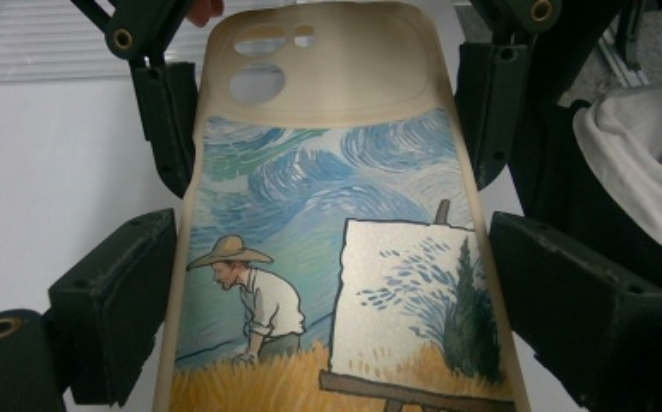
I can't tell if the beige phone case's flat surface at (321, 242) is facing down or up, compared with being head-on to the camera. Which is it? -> up
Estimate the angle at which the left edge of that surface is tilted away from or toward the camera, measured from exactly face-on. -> 3° toward
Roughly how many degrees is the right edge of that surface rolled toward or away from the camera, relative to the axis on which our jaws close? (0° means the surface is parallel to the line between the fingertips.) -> 0°
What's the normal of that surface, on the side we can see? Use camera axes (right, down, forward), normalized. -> (0.07, -0.47, -0.88)
